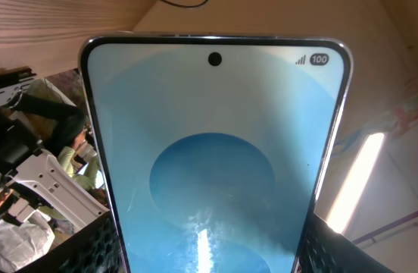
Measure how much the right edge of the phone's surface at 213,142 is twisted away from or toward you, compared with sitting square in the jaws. 0 degrees
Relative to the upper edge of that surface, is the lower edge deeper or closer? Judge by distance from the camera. deeper
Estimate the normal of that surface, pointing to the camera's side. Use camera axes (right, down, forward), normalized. x=-0.01, y=0.39, z=-0.92
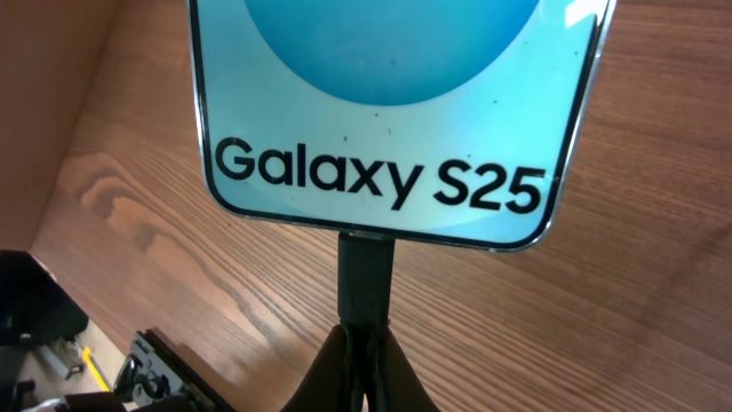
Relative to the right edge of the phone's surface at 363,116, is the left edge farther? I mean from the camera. yes
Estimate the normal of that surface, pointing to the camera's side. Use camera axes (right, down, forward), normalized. x=-0.20, y=0.33, z=-0.92
